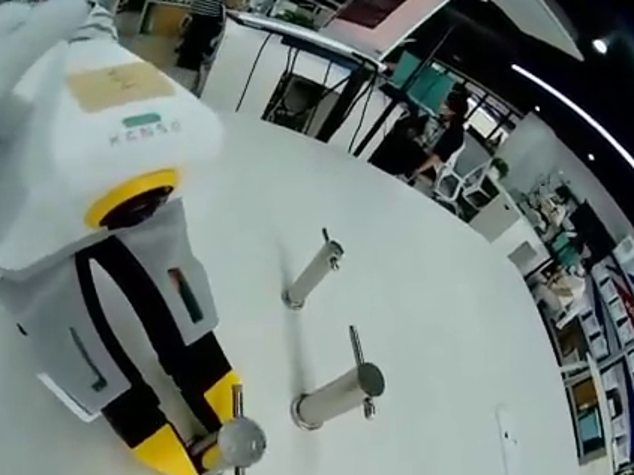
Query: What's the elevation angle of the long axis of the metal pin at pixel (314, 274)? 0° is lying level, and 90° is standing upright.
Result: 90 degrees.
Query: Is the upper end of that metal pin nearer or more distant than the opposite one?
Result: Nearer.
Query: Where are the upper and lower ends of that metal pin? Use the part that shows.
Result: (341, 242) and (286, 305)
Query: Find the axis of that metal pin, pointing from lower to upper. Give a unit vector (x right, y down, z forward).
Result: x=0.51, y=-0.67, z=-0.54
